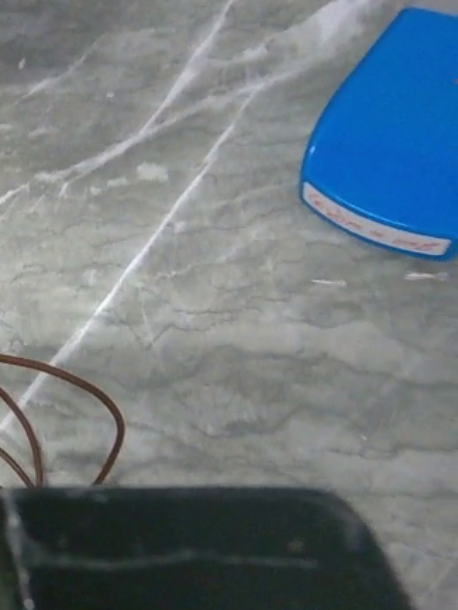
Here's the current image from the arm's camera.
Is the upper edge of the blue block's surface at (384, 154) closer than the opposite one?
no
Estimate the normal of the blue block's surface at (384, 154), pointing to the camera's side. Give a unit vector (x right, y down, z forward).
[-0.15, -0.15, -0.98]
